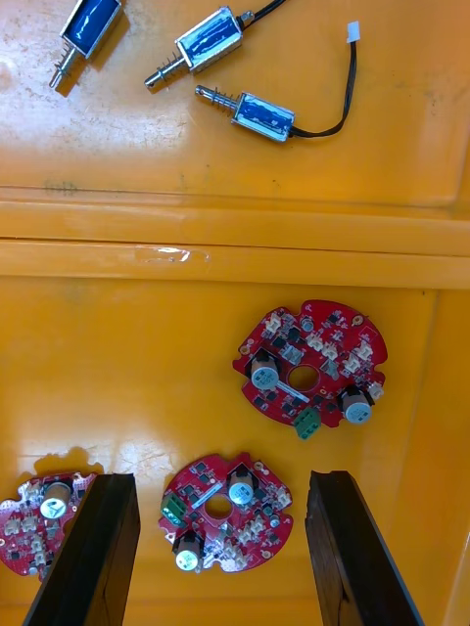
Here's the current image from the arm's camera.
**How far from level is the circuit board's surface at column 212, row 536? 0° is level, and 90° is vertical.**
9°

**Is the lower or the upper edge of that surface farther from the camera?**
the lower edge

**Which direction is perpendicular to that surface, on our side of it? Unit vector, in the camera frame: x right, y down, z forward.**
[-0.03, 0.17, -0.98]

